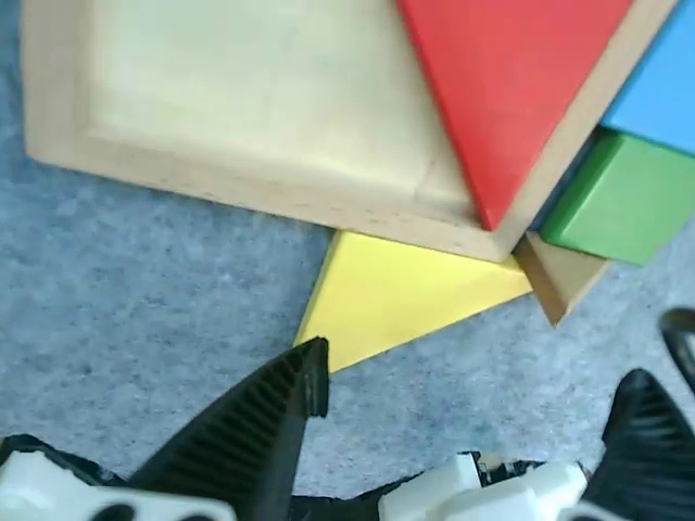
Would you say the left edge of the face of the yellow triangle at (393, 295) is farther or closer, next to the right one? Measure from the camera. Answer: closer
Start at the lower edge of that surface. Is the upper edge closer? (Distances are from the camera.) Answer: yes
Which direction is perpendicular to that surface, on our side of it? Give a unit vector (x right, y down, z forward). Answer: (0.10, 0.62, -0.78)
